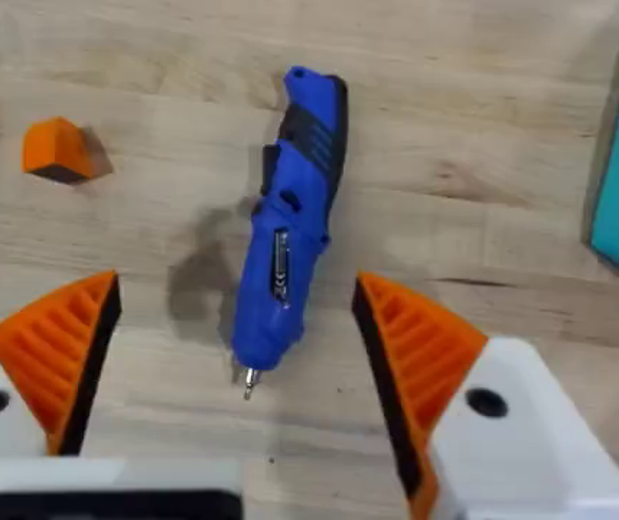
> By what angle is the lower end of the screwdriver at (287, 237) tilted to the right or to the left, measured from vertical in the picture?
13° left
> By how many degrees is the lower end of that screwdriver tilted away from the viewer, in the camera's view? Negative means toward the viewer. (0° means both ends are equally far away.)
-4
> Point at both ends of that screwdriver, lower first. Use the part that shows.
(249, 398) and (326, 71)
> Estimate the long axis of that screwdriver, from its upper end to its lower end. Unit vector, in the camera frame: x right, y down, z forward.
x=-0.23, y=0.97, z=-0.03
